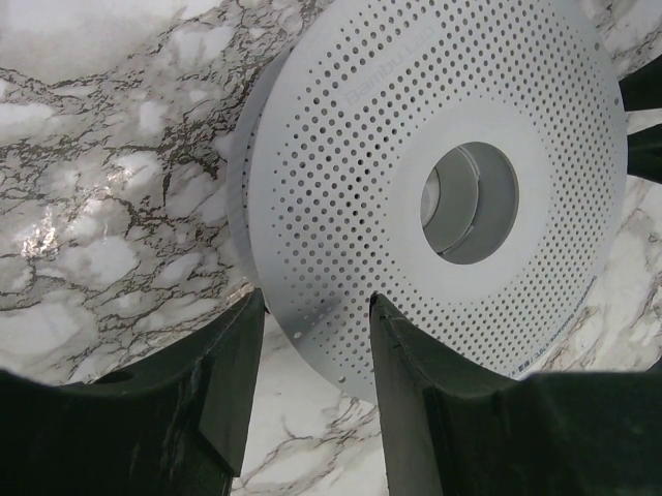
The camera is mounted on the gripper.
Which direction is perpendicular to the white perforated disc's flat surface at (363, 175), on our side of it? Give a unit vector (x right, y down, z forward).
[0.36, 0.20, -0.91]
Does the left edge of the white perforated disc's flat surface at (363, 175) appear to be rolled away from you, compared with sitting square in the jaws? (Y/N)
N
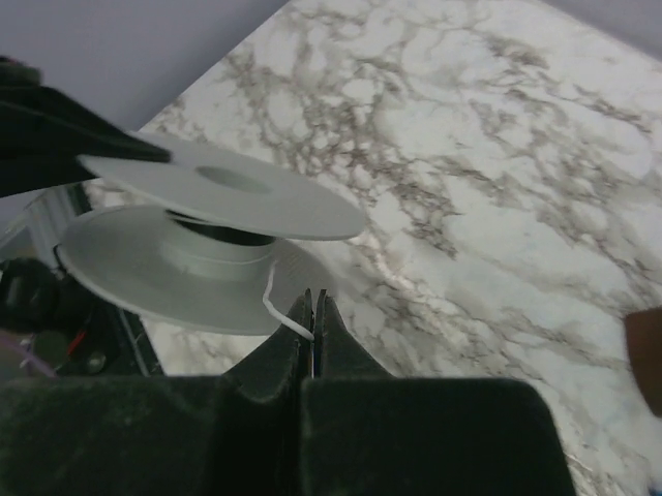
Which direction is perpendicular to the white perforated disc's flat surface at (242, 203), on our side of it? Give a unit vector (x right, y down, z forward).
[0.30, -0.89, -0.35]
